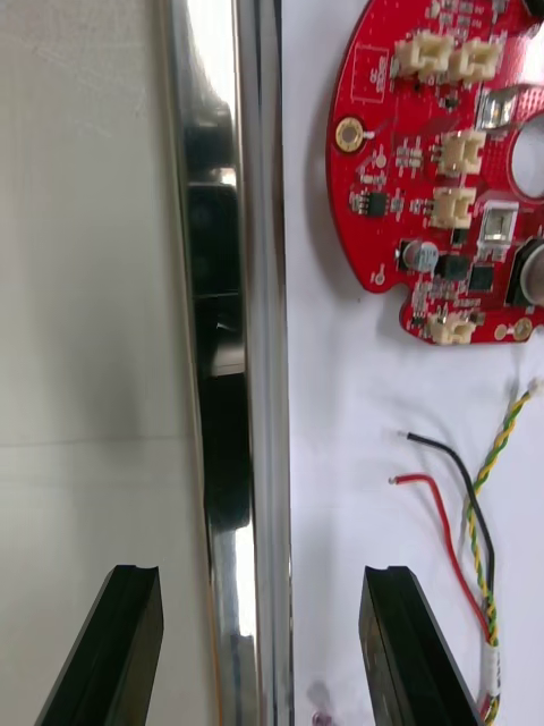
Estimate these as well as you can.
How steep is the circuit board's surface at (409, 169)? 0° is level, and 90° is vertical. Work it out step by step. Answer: Normal (right, down, forward): (0.13, 0.28, -0.95)
Up: (0.14, 0.32, -0.94)
Result: 2 deg.
